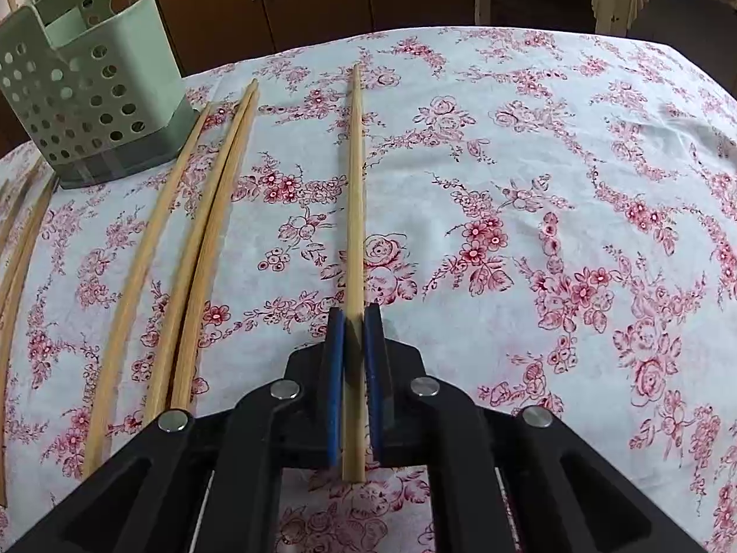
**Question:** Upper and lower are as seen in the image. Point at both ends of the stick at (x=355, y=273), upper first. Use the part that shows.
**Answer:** (x=356, y=63) and (x=354, y=481)

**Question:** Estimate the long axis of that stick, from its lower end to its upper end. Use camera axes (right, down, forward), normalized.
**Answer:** (-0.02, -0.84, 0.53)

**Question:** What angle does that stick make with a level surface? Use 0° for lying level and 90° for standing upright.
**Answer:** 0 degrees.

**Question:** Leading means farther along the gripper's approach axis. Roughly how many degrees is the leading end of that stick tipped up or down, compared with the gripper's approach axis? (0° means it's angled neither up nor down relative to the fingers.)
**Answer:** Up by 35 degrees.

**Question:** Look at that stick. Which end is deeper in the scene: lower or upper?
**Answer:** Upper.

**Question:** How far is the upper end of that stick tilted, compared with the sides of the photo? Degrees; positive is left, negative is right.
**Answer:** 0

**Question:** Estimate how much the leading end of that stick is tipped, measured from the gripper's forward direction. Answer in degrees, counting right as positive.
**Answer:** 0

